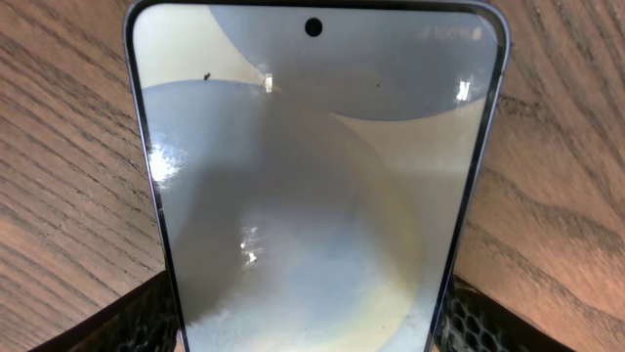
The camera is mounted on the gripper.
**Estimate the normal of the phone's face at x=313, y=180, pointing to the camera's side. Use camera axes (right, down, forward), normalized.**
(-0.02, 0.38, -0.93)

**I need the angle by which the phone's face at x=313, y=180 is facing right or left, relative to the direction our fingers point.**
1° left

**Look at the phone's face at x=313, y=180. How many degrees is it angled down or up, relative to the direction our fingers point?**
4° up

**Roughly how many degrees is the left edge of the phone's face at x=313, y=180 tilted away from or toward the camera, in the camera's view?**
1° away

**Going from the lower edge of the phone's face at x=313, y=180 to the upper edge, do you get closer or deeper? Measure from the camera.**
closer

